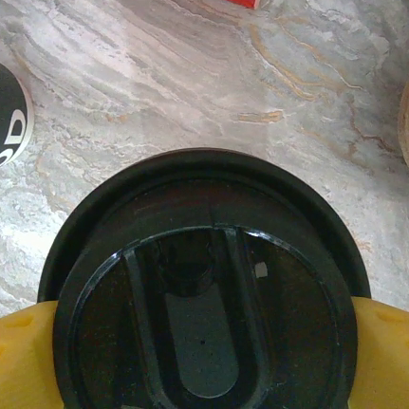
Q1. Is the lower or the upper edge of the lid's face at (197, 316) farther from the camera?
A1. lower

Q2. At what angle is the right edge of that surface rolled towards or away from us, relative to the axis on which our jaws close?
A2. away by 1°

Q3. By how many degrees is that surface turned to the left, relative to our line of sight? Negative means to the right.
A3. 0

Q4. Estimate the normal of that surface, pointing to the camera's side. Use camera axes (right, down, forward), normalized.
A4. (0.02, 0.12, -0.99)

